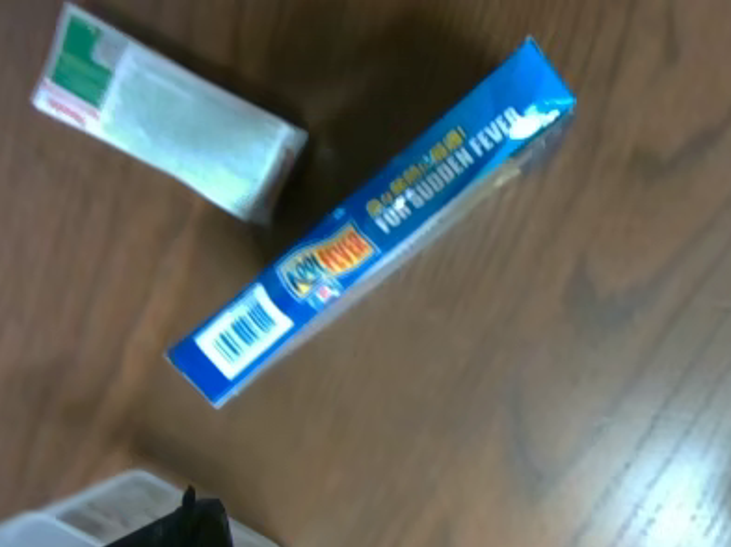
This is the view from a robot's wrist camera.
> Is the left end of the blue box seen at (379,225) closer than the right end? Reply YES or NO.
NO
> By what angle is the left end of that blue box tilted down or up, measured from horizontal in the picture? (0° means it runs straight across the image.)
39° down
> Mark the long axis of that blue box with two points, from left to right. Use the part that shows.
(189,382) and (560,78)
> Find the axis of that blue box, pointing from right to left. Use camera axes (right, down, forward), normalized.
x=-0.73, y=0.61, z=0.32
